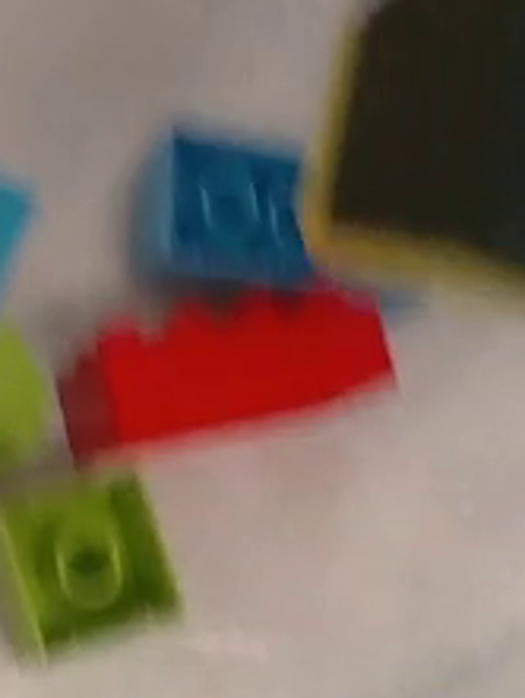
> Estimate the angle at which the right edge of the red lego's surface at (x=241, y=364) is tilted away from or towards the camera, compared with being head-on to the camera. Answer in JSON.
{"direction": "away", "degrees": 25}
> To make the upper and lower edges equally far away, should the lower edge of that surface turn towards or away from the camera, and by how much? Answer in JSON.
{"turn": "away", "degrees": 17}
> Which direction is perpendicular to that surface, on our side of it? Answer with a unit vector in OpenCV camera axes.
(0.42, -0.28, -0.87)
